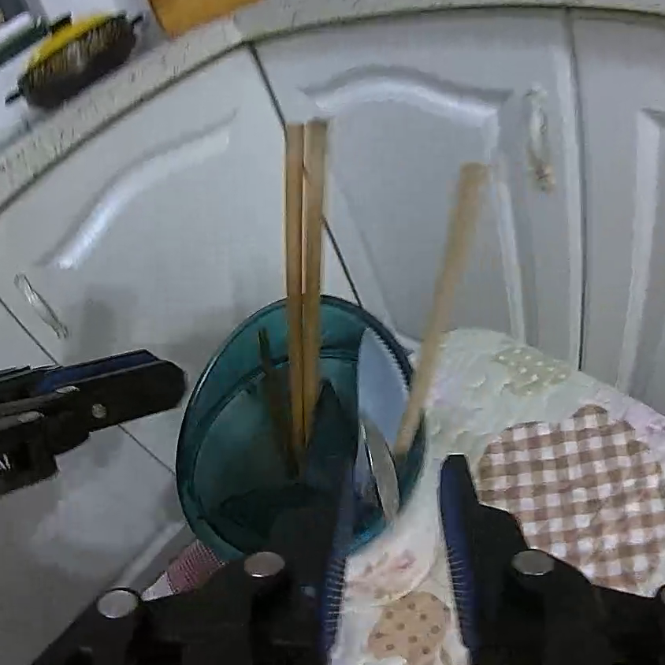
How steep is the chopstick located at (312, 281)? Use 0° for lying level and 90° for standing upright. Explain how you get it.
Ends: upper (318, 120); lower (311, 444)
Axis, lower to upper (right, down, forward): [0.02, -0.93, -0.38]
Up: [-0.34, -0.67, -0.66]
Result: 60 degrees.
